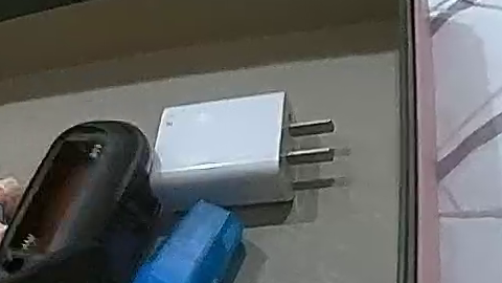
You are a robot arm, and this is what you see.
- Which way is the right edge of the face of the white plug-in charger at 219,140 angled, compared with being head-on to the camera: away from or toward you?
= Toward me.
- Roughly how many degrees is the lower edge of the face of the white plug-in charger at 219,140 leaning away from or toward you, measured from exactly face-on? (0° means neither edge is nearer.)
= Toward me by 40°.
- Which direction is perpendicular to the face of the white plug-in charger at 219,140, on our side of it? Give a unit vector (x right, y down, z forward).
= x=-0.28, y=-0.61, z=-0.74
